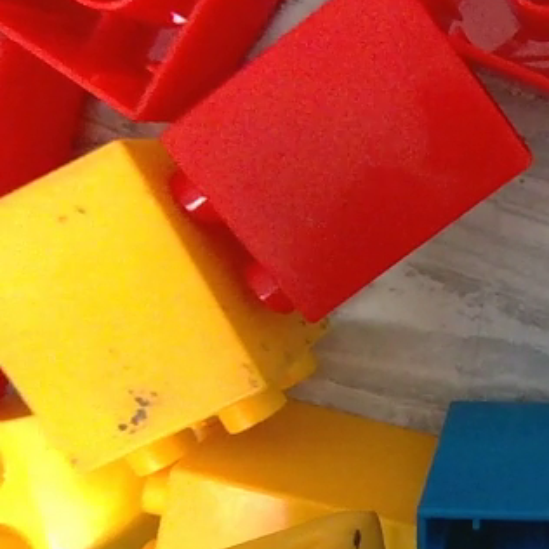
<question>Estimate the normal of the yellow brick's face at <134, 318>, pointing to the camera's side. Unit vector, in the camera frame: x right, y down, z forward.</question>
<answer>x=-0.34, y=0.21, z=-0.92</answer>
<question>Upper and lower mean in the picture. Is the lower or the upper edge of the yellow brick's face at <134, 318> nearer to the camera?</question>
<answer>Upper.</answer>
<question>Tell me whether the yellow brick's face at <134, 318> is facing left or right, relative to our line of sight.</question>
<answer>Left.</answer>
